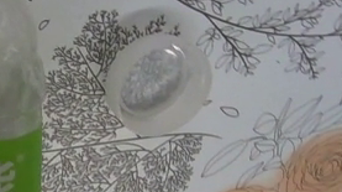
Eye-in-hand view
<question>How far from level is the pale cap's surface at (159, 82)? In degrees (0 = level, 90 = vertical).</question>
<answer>1 deg</answer>
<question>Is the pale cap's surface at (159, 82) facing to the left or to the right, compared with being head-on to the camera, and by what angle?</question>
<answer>to the right by 29 deg</answer>
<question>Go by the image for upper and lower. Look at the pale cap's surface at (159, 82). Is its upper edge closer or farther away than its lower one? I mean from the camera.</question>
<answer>closer</answer>
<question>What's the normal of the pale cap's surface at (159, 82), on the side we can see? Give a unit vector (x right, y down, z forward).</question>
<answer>[0.47, 0.37, -0.80]</answer>
